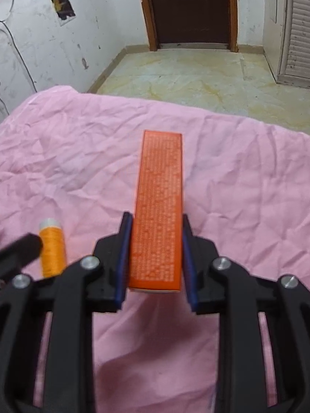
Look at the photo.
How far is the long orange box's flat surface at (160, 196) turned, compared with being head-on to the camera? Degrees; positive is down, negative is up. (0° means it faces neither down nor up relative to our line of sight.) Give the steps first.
Normal (right, down, forward): x=0.02, y=-0.37, z=-0.93
Result: -24

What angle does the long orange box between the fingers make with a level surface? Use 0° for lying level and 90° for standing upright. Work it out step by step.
Ends: upper (163, 131); lower (152, 291)
Axis, lower to upper (right, down, forward): x=0.07, y=-0.93, z=0.36
Up: x=-0.14, y=-0.48, z=-0.87
Result: 7°

